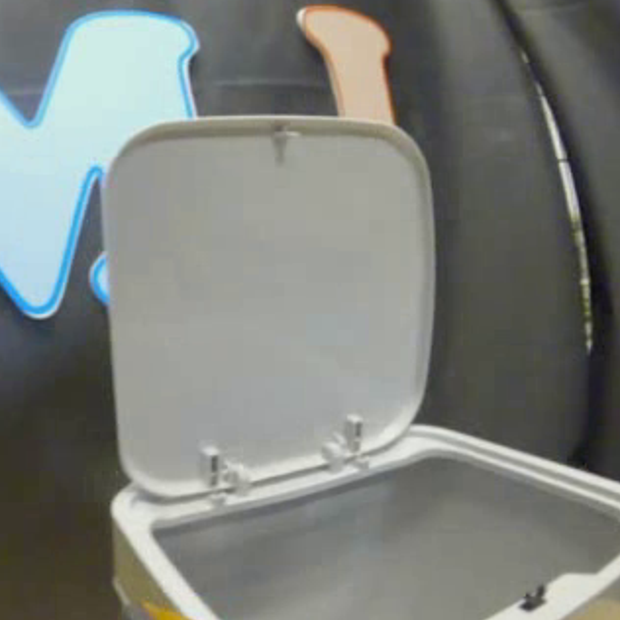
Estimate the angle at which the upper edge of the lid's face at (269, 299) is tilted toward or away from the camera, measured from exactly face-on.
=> toward by 7 degrees
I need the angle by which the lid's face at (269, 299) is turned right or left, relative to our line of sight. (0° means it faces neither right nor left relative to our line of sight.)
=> right by 32 degrees
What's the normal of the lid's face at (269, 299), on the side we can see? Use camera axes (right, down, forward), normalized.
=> x=0.58, y=0.12, z=-0.81
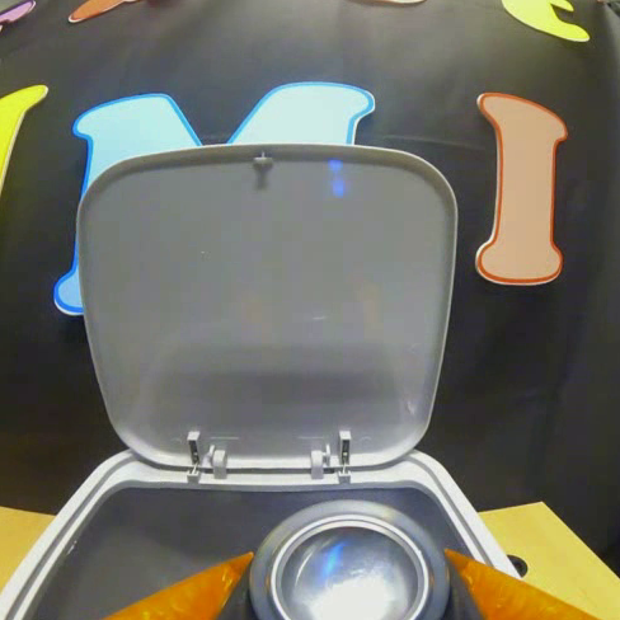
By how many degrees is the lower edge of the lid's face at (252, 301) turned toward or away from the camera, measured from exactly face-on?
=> away by 13 degrees
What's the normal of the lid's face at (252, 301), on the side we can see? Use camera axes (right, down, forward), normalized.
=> x=-0.01, y=0.24, z=-0.97
